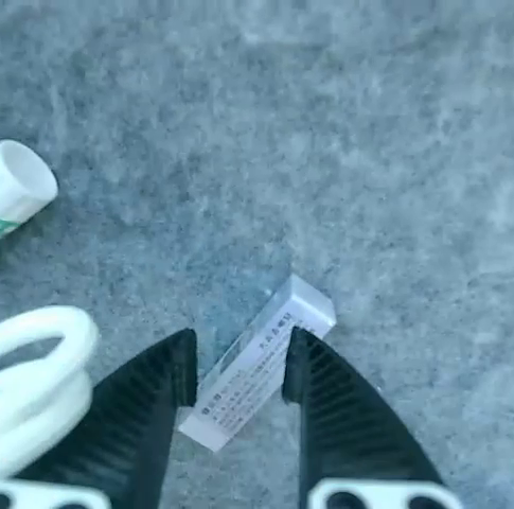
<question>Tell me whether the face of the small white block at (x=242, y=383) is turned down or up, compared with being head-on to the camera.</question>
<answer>Down.</answer>
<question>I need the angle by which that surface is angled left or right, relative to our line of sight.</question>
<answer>Left by 7 degrees.</answer>
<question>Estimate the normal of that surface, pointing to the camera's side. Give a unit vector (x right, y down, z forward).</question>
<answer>x=-0.07, y=0.35, z=-0.93</answer>
